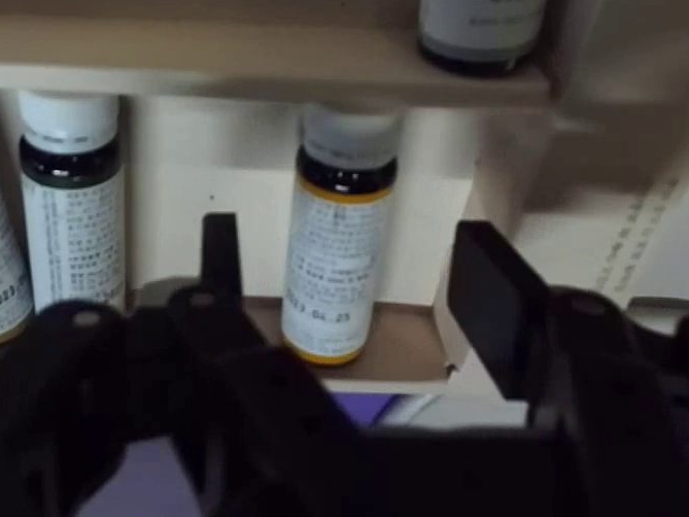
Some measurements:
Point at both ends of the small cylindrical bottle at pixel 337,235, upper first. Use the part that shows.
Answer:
353,109 and 320,364
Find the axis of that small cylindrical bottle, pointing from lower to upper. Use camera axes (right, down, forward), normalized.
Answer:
(0.11, -0.77, -0.63)
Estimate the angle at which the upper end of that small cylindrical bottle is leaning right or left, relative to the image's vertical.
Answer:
Right by 7 degrees.
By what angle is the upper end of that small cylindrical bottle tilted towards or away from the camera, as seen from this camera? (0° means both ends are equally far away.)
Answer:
Towards by 39 degrees.
